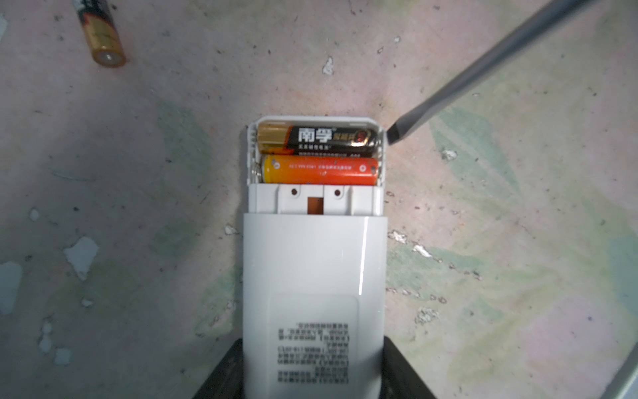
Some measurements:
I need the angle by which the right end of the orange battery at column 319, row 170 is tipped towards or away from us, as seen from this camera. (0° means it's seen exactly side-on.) 1 deg away.
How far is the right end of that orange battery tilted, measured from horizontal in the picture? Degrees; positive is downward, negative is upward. 1
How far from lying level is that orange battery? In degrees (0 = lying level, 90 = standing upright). 2 deg.
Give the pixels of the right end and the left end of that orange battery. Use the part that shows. column 378, row 171 and column 261, row 170
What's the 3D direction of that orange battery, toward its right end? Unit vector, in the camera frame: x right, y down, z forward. x=1.00, y=0.02, z=0.02
